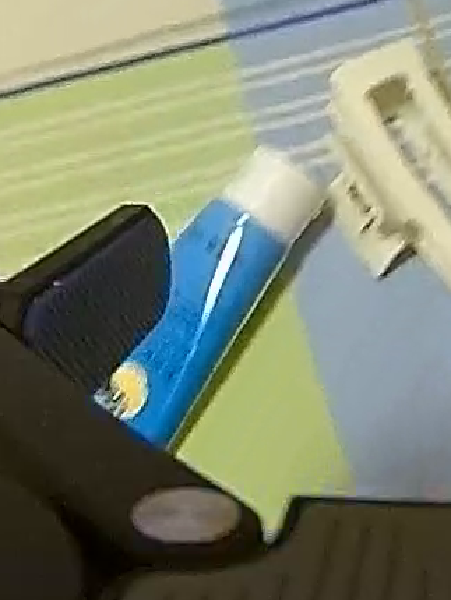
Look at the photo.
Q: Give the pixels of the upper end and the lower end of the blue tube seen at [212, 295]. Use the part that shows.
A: [288, 155] and [138, 434]
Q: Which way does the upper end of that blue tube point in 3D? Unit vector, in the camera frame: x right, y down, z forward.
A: (0.48, -0.88, -0.01)
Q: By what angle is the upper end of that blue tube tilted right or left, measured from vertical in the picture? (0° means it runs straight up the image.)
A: 28° right
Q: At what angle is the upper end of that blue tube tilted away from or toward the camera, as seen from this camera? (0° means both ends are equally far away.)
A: 1° toward
